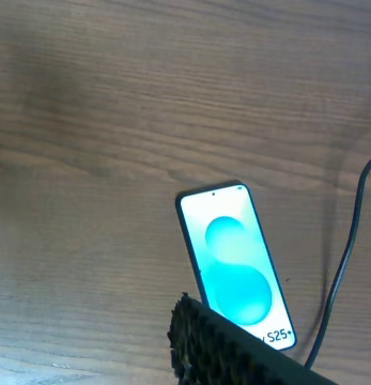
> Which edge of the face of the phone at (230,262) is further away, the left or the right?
Right
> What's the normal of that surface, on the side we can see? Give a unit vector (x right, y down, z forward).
x=0.44, y=-0.18, z=-0.88
